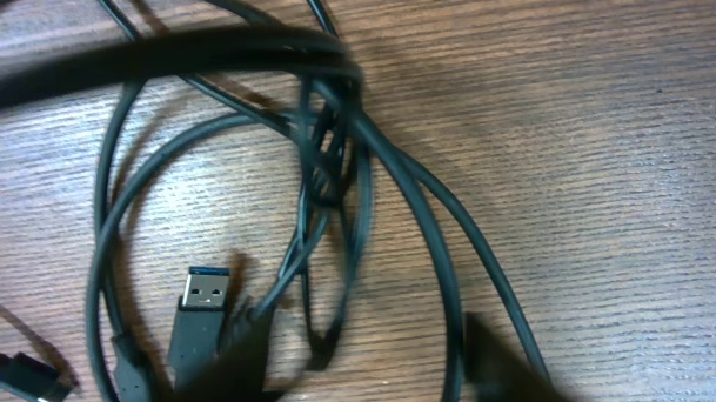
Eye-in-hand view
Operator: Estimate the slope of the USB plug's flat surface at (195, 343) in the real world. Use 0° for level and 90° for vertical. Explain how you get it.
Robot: Normal (right, down, forward): x=-0.06, y=0.18, z=-0.98
Up: x=-0.08, y=0.16, z=-0.98
Result: 2°
